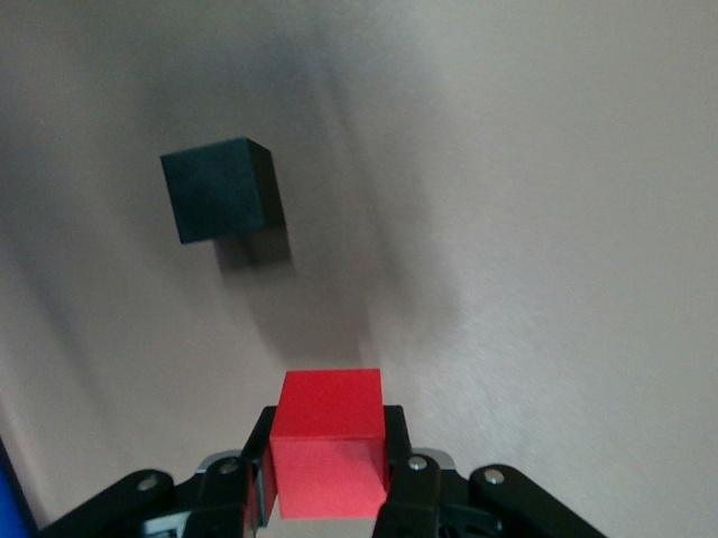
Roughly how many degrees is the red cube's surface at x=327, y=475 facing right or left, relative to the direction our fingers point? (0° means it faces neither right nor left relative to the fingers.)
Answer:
0°
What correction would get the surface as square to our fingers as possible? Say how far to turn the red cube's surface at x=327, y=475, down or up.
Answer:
turn it 10° up
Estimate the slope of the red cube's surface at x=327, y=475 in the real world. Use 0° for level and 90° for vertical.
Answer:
11°
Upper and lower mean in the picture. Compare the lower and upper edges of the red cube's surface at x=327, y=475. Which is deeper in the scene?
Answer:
lower
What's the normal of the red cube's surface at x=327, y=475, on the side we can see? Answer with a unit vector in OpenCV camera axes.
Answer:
x=0.00, y=0.29, z=-0.96
